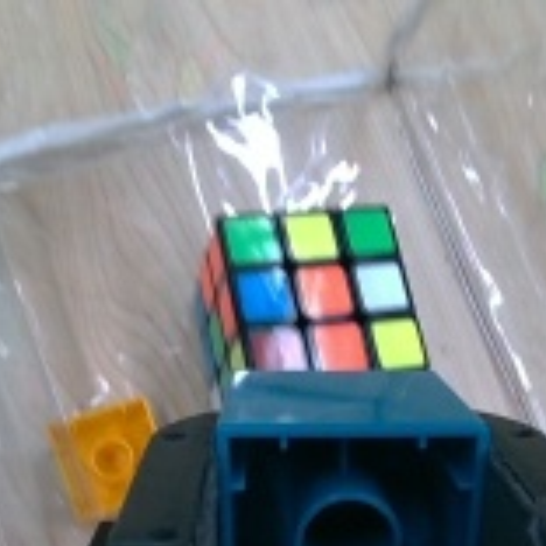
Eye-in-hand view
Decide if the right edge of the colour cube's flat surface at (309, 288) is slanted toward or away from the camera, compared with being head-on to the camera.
Away.
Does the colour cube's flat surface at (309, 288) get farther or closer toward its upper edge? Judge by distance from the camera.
Farther.
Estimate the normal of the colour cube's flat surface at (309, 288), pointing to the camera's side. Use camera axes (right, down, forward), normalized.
(0.21, -0.41, -0.89)
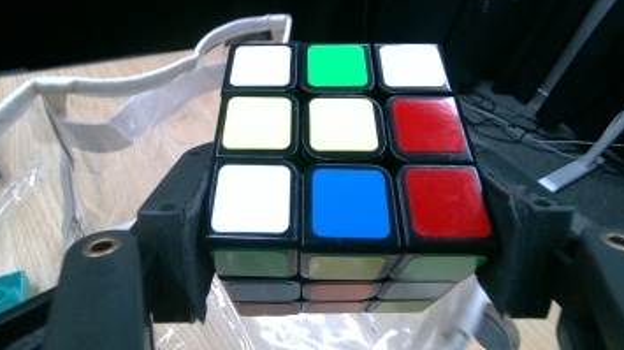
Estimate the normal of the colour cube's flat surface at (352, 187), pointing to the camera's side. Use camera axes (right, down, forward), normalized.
(0.04, -0.49, -0.87)
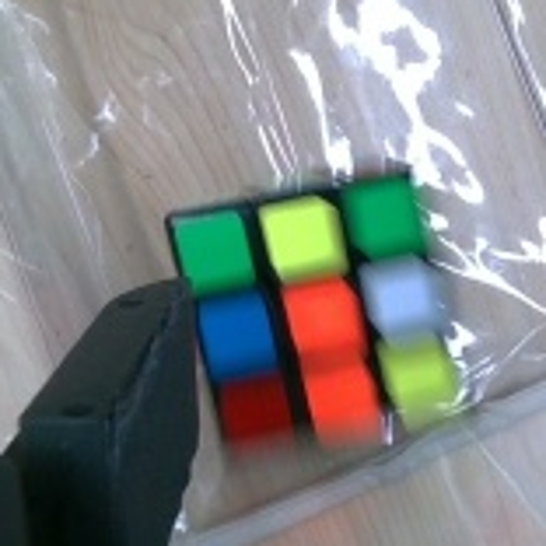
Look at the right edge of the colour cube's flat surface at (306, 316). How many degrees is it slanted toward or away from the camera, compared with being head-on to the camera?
Away by 4 degrees.
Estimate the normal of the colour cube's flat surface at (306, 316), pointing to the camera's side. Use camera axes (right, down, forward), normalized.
(0.02, -0.01, -1.00)
